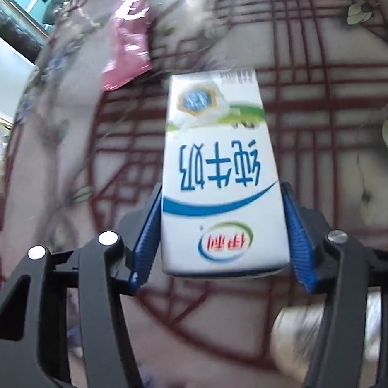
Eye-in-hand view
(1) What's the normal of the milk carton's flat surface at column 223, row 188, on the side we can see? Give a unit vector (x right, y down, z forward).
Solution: x=-0.17, y=-0.36, z=-0.92
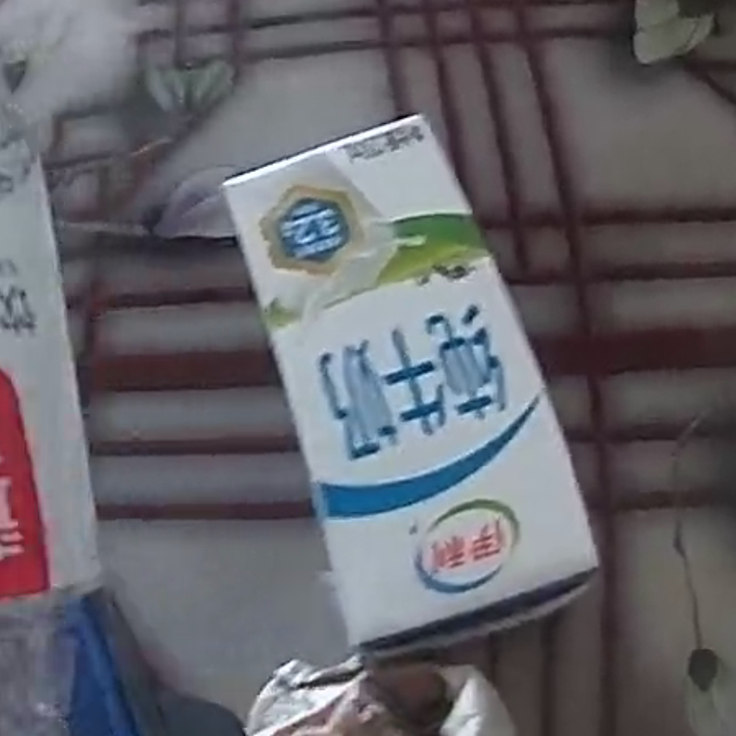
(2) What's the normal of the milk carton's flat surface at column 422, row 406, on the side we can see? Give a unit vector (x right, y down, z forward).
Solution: x=-0.06, y=-0.40, z=-0.91
